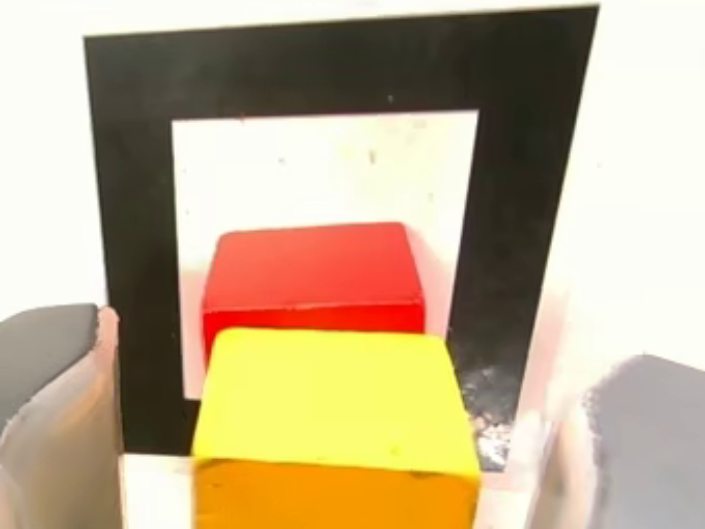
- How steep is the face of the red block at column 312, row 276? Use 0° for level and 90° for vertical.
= 89 deg
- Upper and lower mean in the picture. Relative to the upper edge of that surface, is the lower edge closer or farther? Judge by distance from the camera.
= Closer
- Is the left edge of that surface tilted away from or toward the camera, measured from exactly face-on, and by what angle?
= 3 deg away from the camera
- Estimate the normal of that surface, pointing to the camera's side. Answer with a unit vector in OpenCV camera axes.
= x=0.00, y=-0.92, z=-0.40
